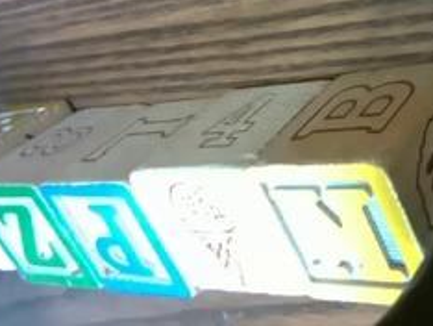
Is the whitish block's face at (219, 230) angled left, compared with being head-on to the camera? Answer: yes
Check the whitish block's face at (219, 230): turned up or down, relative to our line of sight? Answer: down
